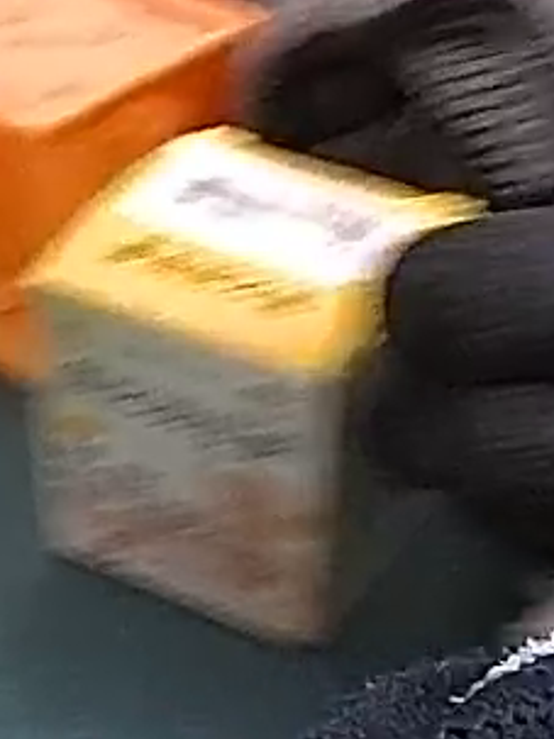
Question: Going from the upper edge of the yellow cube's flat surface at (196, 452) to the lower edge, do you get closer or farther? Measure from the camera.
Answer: farther

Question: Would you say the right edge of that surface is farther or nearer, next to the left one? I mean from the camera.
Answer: nearer

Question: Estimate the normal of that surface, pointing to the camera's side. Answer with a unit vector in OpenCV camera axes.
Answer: [-0.49, 0.52, -0.70]

